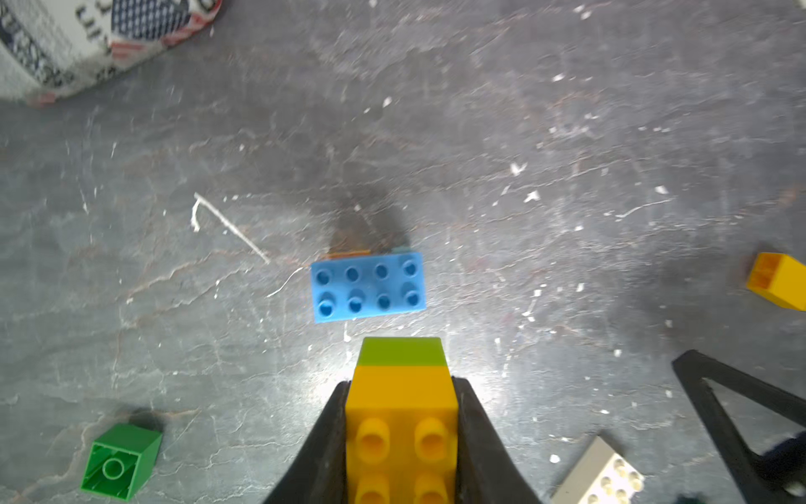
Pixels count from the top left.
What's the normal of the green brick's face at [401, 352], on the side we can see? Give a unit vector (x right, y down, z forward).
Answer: [0.02, -0.98, -0.21]
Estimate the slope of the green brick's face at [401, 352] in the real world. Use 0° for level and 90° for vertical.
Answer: 81 degrees.
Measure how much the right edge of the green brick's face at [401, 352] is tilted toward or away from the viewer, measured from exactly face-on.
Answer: Away by 3 degrees.
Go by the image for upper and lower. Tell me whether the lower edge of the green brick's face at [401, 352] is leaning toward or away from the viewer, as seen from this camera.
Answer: Toward.
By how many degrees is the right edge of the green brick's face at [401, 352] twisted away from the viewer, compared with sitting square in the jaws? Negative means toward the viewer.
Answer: 2
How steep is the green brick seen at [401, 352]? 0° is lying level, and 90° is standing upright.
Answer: 1 degree.
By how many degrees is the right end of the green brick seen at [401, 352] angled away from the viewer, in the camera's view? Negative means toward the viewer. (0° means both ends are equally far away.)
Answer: 5
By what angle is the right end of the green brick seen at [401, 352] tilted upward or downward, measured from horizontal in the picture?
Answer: Up by 1 degree.
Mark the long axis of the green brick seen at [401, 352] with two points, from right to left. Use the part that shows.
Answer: [446, 350] and [357, 353]
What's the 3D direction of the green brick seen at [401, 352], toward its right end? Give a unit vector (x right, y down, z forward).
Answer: [1.00, 0.01, 0.09]
